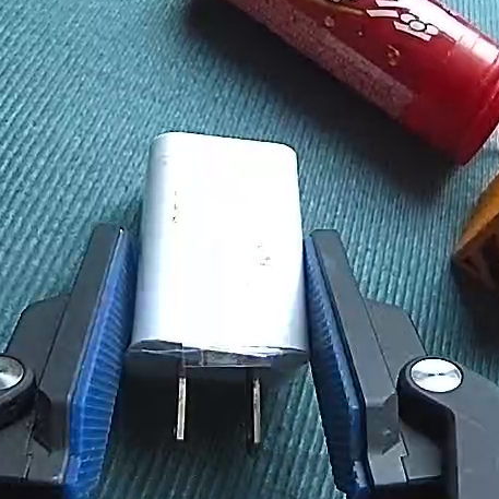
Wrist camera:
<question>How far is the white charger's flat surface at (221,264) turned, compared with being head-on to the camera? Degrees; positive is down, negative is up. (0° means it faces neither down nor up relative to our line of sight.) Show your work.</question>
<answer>Normal (right, down, forward): x=0.13, y=-0.48, z=-0.87
Result: -28</answer>
